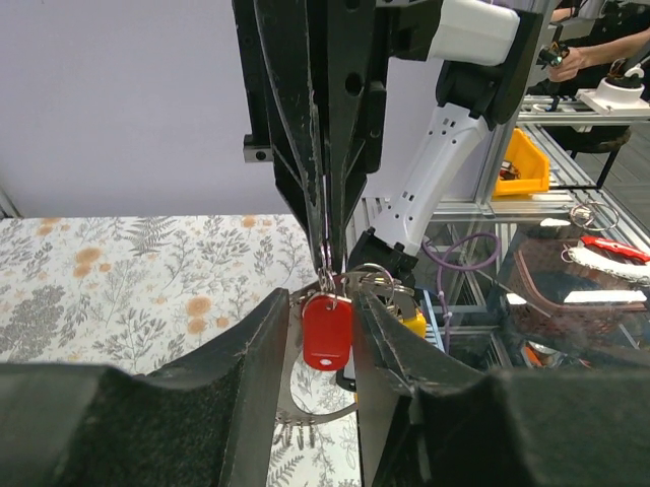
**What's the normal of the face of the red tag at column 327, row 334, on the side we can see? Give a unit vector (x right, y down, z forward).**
x=-0.04, y=0.28, z=-0.96

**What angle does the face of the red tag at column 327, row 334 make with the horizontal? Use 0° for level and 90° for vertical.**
65°

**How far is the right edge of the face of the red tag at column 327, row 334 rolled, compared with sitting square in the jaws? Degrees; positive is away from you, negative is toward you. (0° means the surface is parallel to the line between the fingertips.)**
-2

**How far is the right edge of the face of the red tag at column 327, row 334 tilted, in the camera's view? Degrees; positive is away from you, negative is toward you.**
-2

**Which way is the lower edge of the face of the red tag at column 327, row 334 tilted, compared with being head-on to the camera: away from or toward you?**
away from me

